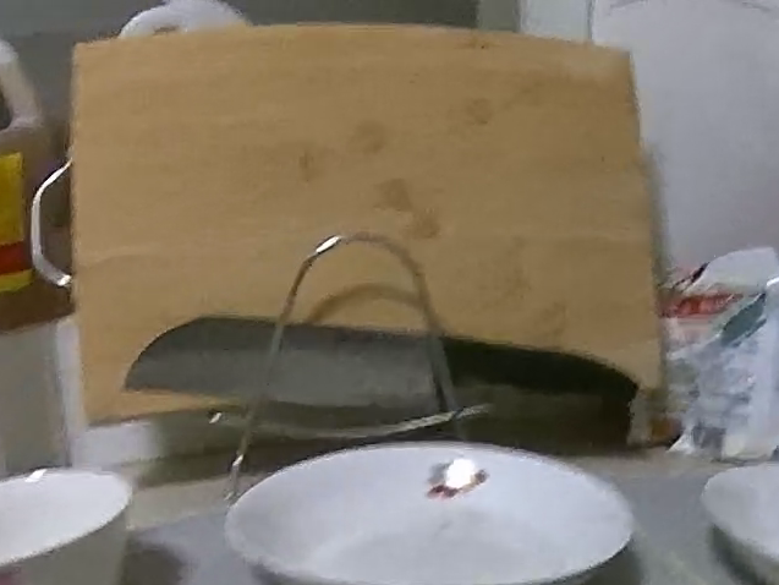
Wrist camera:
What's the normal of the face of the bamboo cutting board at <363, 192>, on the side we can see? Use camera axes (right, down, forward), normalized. [0.22, -0.17, -0.96]
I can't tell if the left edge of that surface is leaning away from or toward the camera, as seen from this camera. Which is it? toward
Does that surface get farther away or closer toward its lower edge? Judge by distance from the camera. closer
